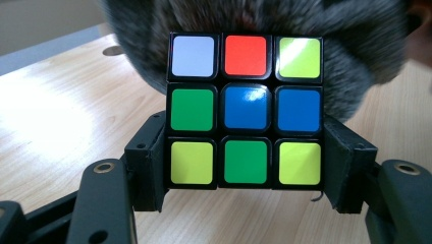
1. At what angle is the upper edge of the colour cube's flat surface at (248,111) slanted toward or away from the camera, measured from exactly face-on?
4° away
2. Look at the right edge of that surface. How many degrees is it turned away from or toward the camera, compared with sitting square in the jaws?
1° toward
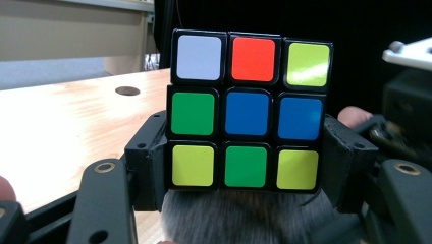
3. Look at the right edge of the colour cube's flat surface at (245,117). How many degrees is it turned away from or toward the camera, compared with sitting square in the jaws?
1° away
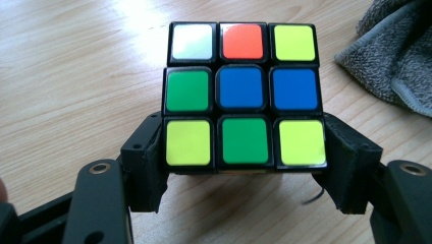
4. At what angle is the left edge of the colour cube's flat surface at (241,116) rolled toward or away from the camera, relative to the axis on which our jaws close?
1° away
